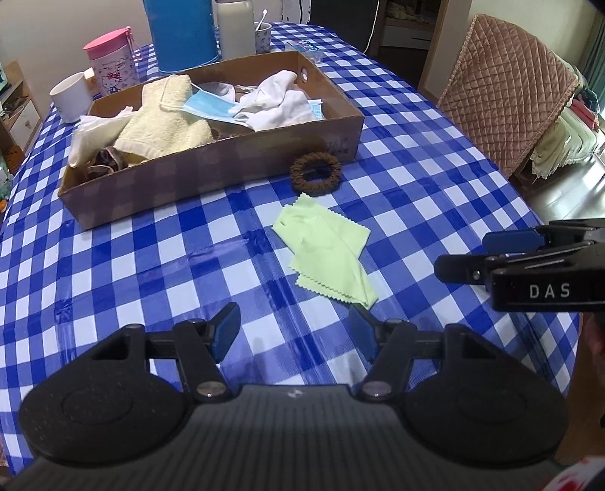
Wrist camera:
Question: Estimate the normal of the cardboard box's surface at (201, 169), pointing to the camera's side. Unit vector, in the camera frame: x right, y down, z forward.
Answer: x=0.34, y=0.83, z=-0.44

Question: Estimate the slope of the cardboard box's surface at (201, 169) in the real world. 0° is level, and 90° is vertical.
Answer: 89°.

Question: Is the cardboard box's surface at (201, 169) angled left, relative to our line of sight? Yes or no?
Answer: No.

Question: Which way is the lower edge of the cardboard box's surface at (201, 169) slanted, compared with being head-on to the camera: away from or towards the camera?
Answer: Away from the camera.

